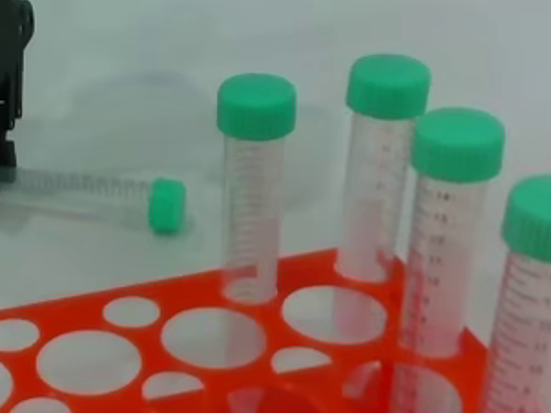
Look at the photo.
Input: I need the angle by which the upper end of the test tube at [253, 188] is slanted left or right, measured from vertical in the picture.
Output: 2° right
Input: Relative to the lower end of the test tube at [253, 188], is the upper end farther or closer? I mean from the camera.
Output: Closer
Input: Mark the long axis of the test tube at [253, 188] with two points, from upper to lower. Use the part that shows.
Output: [257, 74] and [250, 302]
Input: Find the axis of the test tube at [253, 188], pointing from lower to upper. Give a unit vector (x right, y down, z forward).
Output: (0.04, -0.77, -0.63)
